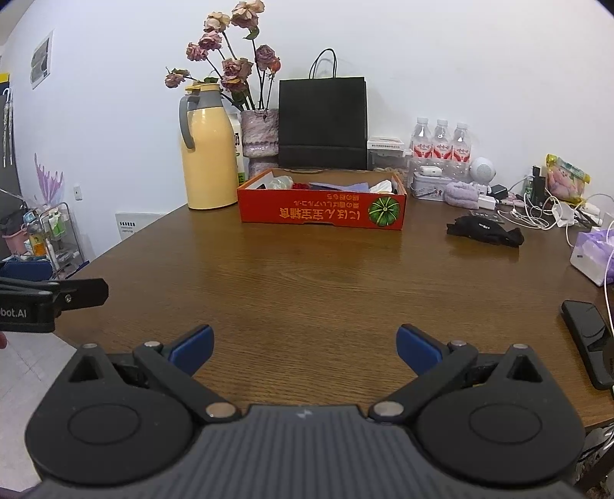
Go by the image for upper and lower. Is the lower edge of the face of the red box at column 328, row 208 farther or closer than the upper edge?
Farther.
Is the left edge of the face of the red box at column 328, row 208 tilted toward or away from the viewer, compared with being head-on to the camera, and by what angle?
Away by 7°.
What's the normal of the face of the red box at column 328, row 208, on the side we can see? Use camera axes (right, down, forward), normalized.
x=-0.18, y=0.48, z=-0.86
